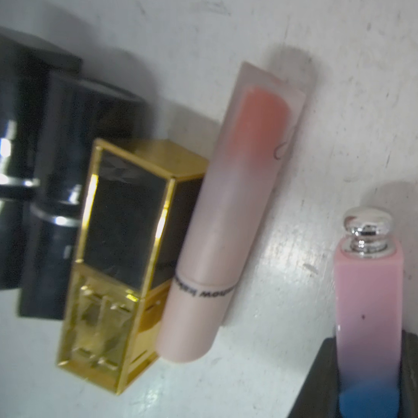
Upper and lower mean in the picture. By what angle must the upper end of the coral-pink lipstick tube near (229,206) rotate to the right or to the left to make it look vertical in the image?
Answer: turn it 19° left
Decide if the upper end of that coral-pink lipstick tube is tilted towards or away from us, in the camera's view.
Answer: towards
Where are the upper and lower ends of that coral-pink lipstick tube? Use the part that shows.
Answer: (274,76) and (176,362)
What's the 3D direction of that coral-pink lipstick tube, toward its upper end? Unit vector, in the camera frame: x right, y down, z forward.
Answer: (0.26, -0.88, -0.41)
